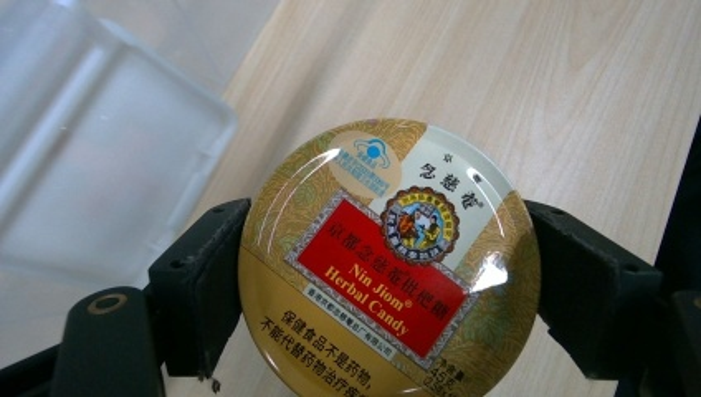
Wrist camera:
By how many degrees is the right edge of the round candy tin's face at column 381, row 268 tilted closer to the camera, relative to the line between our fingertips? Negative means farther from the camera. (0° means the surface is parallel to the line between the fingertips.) 1
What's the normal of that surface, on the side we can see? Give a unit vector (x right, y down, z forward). [-0.03, -0.07, -1.00]
